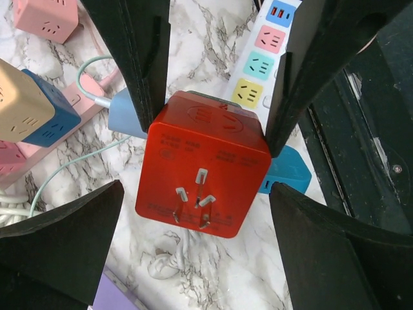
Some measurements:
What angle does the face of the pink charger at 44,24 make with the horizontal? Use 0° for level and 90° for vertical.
87°

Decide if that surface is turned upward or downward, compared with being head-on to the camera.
Downward

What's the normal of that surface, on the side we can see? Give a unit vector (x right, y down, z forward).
x=0.21, y=0.95, z=-0.21

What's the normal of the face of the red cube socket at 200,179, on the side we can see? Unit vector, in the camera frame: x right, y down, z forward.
x=-0.06, y=0.45, z=-0.89

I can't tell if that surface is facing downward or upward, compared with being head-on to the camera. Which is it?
Downward

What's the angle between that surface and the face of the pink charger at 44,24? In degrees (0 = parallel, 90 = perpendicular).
53°

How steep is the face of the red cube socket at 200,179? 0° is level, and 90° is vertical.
36°

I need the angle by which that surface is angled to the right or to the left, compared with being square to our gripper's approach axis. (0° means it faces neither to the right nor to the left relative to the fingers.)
4° to the left

